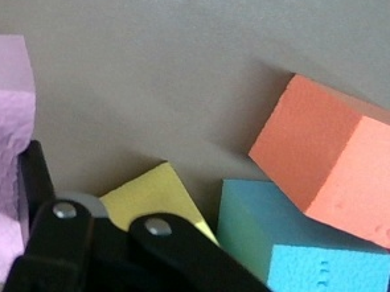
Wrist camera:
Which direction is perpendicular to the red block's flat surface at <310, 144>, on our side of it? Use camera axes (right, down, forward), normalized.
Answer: x=-0.82, y=-0.32, z=-0.47
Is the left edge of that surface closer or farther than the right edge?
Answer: farther
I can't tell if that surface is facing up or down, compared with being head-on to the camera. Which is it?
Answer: up
